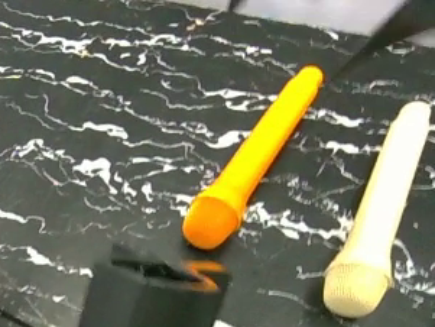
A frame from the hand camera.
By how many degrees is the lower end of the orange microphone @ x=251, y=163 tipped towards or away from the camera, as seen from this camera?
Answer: Towards by 46°.
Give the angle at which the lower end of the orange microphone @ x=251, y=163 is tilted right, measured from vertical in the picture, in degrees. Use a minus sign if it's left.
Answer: -35
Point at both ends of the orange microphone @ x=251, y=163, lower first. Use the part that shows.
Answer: x=193, y=245 and x=318, y=68
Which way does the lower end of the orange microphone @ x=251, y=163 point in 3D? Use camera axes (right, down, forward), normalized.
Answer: (-0.41, 0.60, -0.69)
